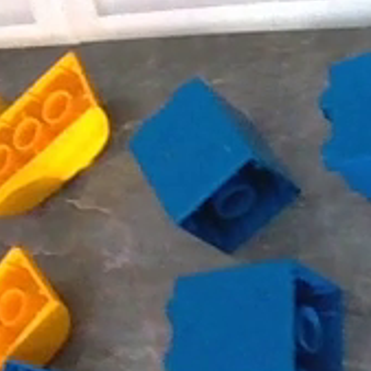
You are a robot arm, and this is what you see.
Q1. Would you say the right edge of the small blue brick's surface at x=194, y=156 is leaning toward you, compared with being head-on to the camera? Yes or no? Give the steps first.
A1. Normal (right, down, forward): [-0.57, -0.35, -0.74]
Result: yes

